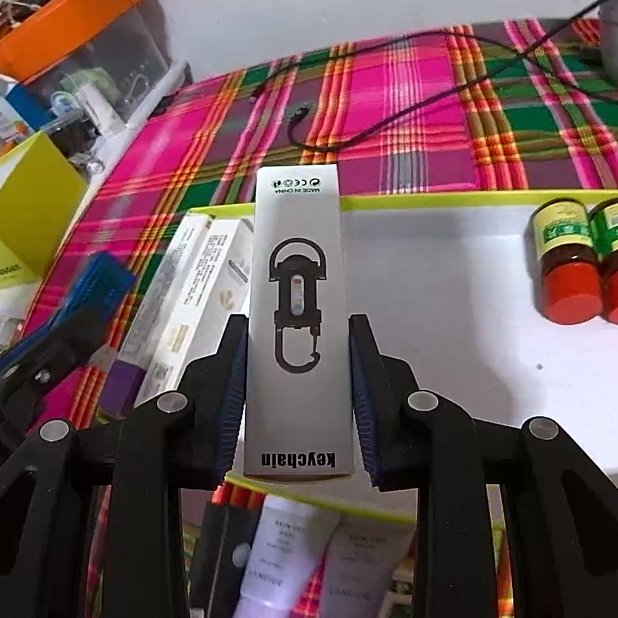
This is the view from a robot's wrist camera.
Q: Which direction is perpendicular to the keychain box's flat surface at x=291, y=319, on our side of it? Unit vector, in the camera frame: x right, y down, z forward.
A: [-0.04, -0.38, -0.93]
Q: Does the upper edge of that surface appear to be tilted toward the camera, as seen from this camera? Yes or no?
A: No
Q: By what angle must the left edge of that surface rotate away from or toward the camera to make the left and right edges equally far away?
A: Turn it toward the camera by 5°
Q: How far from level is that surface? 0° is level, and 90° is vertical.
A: 19°
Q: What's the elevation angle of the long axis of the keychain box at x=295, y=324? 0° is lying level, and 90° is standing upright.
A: 8°
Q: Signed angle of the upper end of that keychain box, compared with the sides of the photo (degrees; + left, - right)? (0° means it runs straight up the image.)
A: 1
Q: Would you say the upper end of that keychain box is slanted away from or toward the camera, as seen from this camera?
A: Away
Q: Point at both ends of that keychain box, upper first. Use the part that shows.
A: x=293, y=165 and x=298, y=481
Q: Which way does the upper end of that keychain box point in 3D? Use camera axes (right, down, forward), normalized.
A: [-0.03, -0.93, 0.38]
